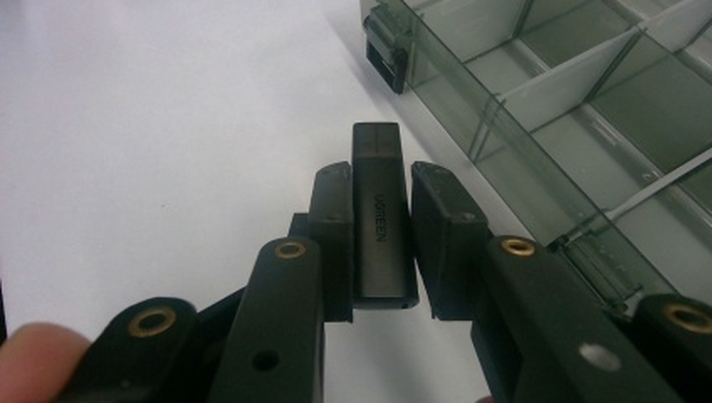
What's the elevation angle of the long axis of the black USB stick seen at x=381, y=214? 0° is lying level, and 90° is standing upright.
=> 10 degrees
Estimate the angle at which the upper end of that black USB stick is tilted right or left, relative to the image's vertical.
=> 4 degrees left
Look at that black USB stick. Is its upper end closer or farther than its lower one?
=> farther
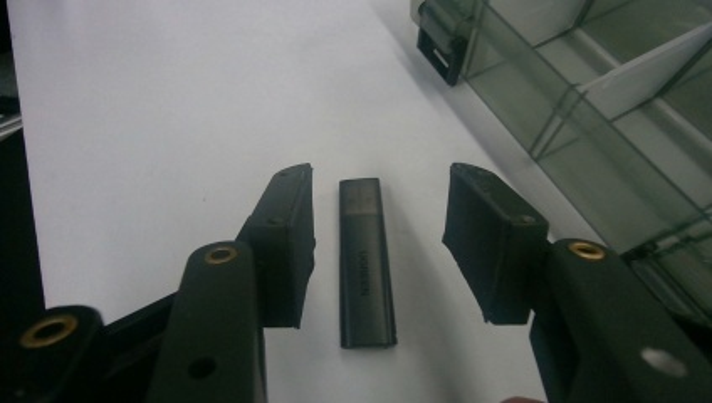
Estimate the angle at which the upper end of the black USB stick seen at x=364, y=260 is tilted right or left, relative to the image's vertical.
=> 3 degrees left
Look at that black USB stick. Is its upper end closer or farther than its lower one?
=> farther
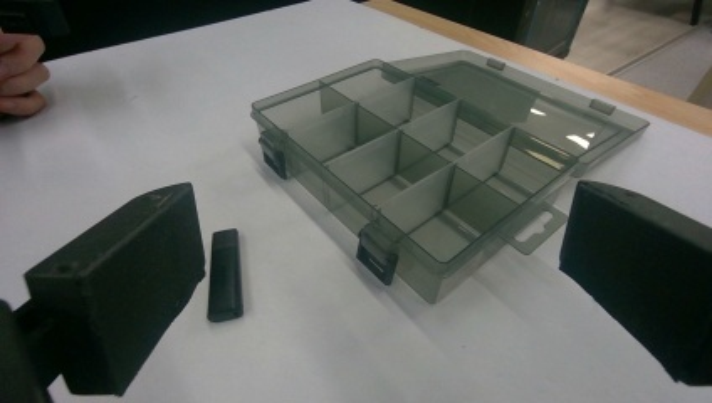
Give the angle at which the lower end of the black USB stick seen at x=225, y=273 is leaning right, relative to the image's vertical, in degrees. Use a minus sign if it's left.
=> -1
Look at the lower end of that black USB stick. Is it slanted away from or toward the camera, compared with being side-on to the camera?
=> toward
